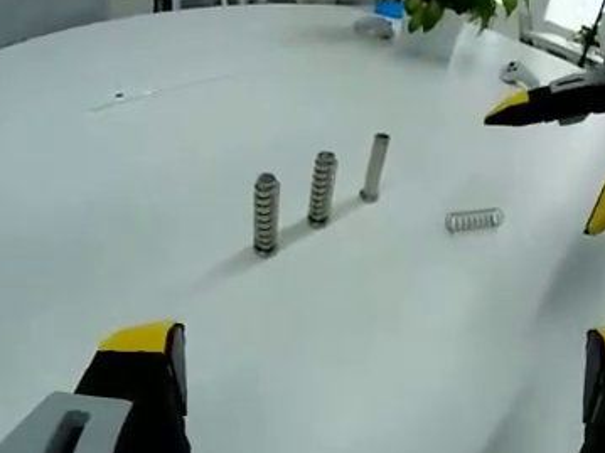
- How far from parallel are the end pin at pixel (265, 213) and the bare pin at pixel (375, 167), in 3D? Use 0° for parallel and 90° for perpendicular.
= 3 deg.
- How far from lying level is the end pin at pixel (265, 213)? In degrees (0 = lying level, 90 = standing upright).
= 88 deg.
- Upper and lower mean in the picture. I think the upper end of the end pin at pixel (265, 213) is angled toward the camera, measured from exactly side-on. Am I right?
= Yes.
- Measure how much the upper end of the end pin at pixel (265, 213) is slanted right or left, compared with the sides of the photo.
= Right by 2 deg.
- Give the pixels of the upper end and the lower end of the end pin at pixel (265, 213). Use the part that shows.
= (268, 172) and (264, 255)
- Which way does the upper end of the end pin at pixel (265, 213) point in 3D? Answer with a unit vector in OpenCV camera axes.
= [0.09, -0.74, -0.67]
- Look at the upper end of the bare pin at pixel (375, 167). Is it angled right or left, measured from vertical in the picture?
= Right.
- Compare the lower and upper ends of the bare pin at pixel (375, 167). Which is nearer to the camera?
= The upper end.
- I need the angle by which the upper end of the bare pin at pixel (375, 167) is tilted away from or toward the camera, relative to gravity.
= Toward the camera by 1 deg.
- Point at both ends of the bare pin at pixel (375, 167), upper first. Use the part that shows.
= (382, 133) and (368, 201)
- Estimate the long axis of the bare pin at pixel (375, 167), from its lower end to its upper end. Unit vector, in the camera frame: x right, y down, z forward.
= [0.05, -0.73, -0.68]
